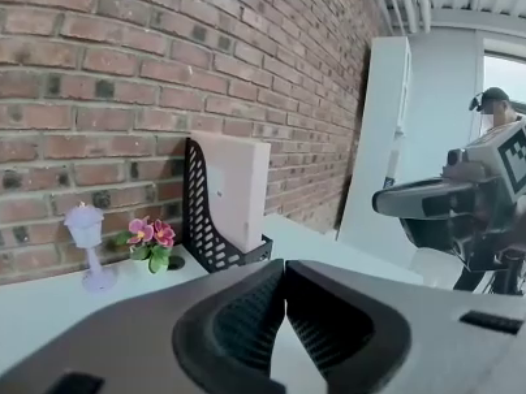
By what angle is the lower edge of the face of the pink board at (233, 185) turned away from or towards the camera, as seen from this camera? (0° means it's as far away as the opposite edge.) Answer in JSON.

{"direction": "away", "degrees": 10}

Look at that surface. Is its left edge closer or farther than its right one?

farther

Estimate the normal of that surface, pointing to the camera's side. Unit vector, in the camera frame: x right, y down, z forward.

(-0.66, 0.16, -0.73)

